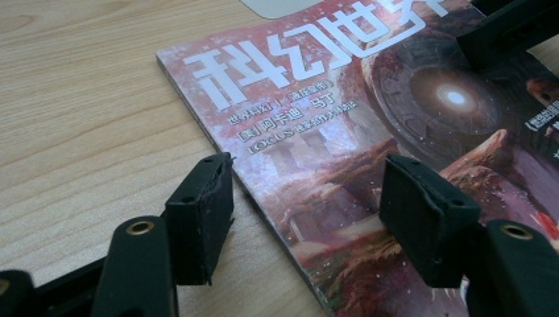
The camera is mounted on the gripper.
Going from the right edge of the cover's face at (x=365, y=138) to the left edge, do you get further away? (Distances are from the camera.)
No.

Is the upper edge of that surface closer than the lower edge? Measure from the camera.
No.

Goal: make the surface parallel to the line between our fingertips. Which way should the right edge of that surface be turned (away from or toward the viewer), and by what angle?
Turn it 4° toward the viewer.

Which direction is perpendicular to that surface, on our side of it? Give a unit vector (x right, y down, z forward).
[0.07, -0.56, -0.83]

